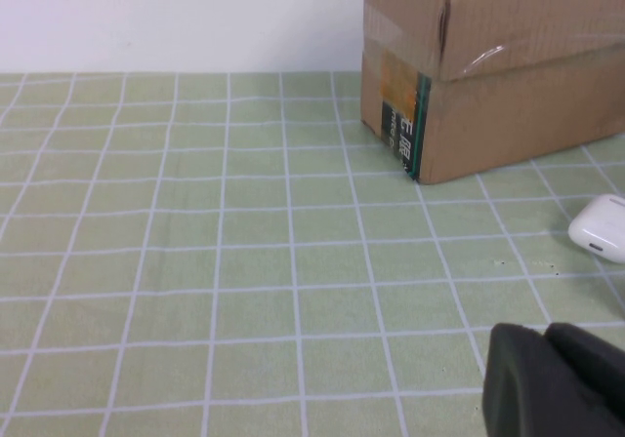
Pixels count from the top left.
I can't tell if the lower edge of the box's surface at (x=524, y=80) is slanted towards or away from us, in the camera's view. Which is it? Away
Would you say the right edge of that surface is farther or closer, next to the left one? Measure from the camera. Farther
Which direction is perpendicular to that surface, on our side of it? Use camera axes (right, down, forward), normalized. x=0.38, y=0.60, z=-0.71
